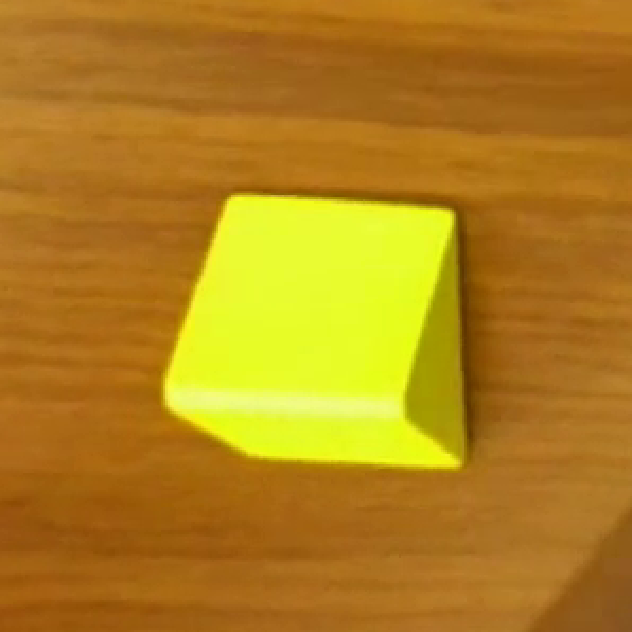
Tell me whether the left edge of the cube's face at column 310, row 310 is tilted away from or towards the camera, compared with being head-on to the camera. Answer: Away from the camera
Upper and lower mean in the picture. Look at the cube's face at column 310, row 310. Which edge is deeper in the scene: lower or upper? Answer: The upper edge
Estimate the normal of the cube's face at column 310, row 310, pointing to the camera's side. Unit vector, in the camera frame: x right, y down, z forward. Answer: (-0.35, -0.35, -0.87)
